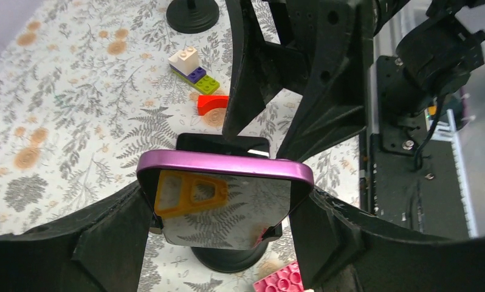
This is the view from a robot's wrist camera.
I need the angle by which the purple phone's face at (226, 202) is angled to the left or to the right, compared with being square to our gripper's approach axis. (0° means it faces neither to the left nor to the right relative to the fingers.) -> to the left by 1 degree
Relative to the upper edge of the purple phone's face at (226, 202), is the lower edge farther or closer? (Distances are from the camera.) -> farther
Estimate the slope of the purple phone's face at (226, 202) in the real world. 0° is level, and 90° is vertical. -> 80 degrees
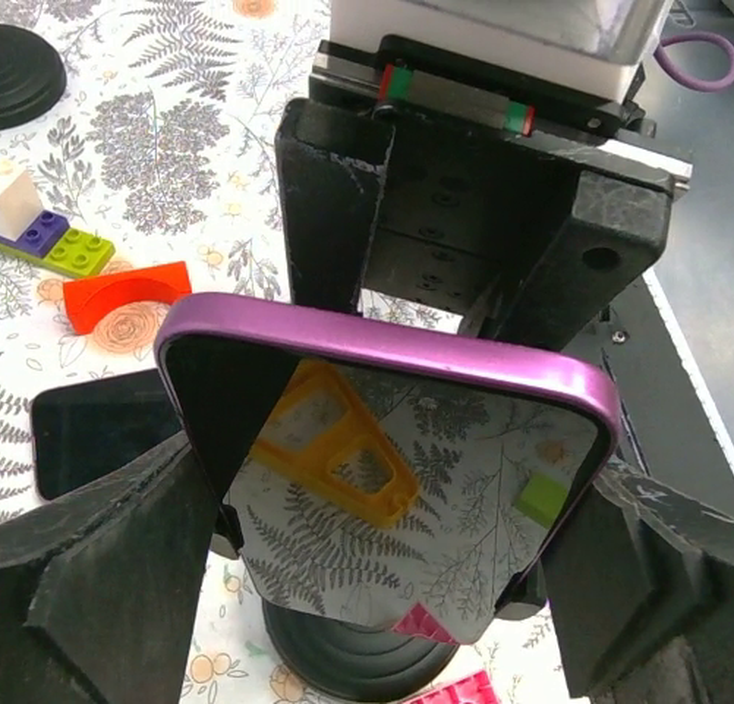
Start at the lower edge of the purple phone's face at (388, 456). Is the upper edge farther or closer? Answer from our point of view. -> closer
